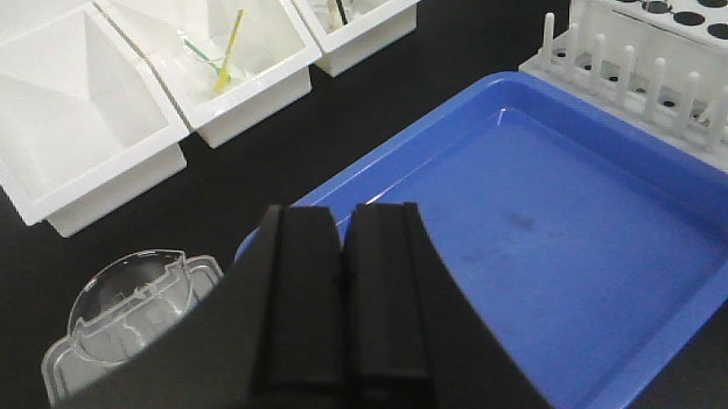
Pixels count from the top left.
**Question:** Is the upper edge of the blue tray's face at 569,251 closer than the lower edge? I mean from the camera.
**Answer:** No

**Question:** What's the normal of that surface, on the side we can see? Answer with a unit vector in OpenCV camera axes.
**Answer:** x=-0.17, y=-0.64, z=-0.75

